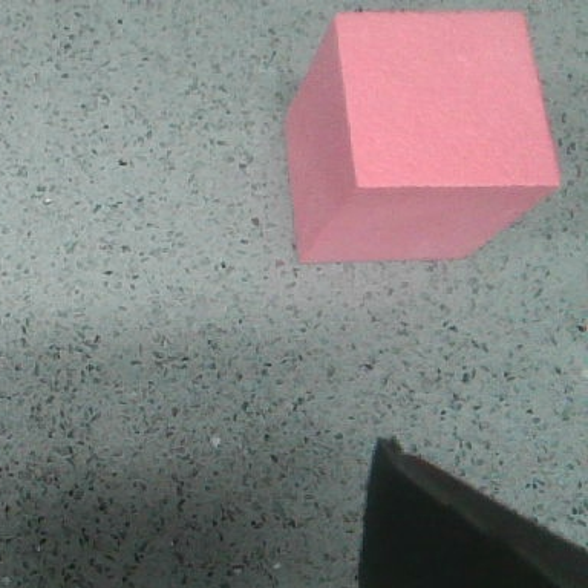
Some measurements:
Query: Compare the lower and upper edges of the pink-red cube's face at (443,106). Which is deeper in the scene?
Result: upper
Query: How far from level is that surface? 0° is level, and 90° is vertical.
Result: 1 degree
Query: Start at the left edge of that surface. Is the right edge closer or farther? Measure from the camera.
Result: farther
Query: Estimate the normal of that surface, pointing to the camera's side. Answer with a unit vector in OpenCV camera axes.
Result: (0.26, -0.32, -0.91)
